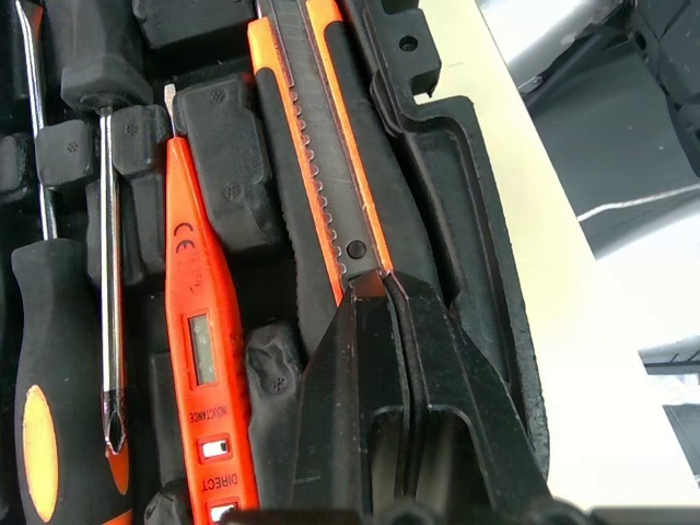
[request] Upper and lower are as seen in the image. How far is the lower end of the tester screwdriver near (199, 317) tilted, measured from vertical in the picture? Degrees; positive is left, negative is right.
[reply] -8
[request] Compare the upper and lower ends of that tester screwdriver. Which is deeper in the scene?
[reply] Upper
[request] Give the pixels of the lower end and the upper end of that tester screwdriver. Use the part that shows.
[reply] (229, 518) and (174, 126)
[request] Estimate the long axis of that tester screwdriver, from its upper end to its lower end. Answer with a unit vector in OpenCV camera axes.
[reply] x=0.22, y=0.95, z=-0.24
